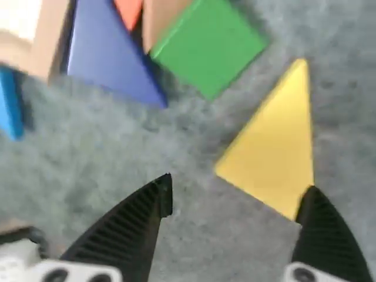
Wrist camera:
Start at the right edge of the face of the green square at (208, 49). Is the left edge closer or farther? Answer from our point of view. closer
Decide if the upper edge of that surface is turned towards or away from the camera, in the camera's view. towards
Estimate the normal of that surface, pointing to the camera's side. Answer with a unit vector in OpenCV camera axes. (0.14, 0.60, -0.79)
